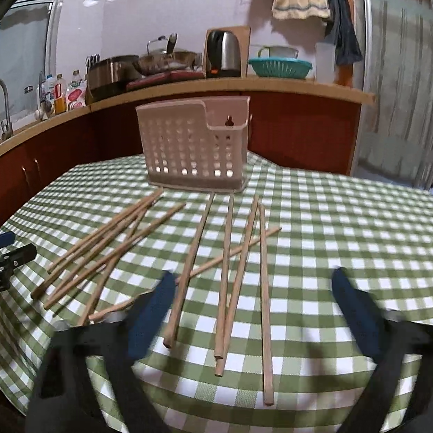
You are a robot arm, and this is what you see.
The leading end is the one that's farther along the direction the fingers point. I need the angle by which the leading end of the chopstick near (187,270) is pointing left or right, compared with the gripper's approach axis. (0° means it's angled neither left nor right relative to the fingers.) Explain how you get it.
Ends: upper (212,192); lower (167,347)
Axis, lower to upper (right, down, forward): (0.16, -0.59, 0.79)
Fingers: (0.16, -0.26, 0.95)
Result: 1 degree right
